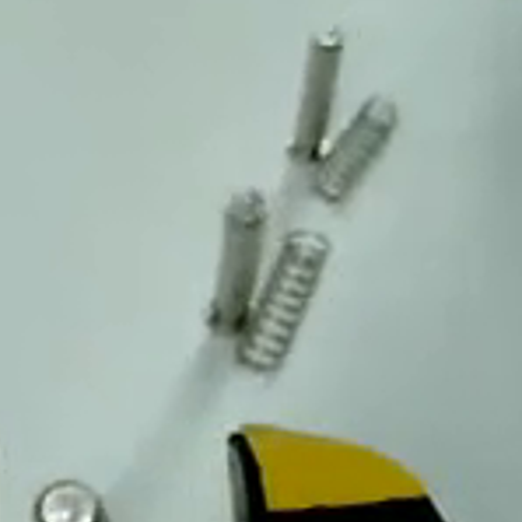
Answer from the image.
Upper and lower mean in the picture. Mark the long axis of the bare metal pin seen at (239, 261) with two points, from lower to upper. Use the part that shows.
(226, 331) and (250, 189)

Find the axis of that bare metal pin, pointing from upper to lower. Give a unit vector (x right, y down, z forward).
x=-0.12, y=0.60, z=0.79

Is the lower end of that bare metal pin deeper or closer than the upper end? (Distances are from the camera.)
Deeper.

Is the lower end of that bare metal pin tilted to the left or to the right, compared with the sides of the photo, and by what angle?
To the left by 10 deg.

